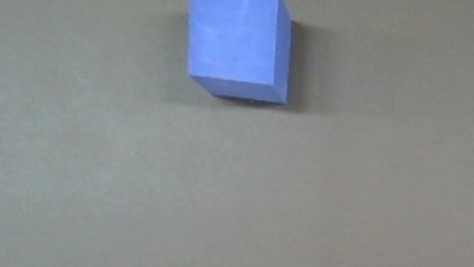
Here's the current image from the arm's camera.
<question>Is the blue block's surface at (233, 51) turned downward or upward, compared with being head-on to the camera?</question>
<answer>Up</answer>
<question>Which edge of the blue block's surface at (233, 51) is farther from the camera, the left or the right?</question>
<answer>Left</answer>
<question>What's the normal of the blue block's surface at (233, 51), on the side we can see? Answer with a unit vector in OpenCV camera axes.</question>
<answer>(-0.14, -0.11, -0.98)</answer>
